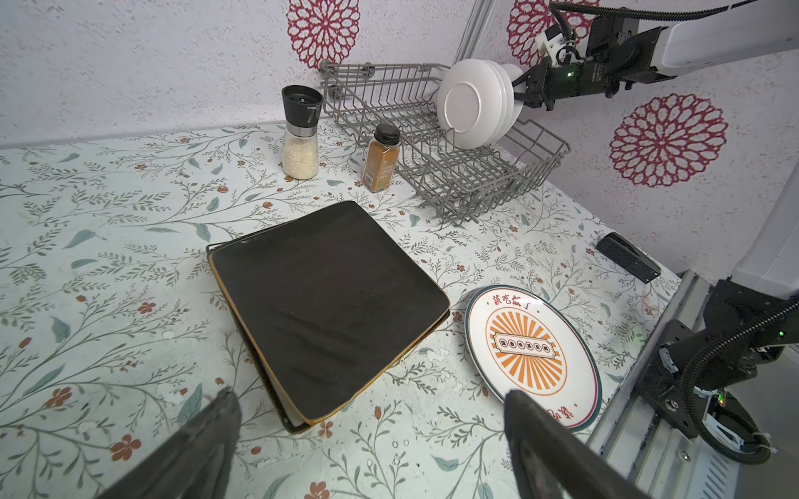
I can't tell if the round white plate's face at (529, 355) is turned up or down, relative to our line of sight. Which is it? Up
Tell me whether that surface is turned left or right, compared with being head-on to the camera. Right
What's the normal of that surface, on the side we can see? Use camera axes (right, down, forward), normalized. (0.25, -0.66, -0.71)
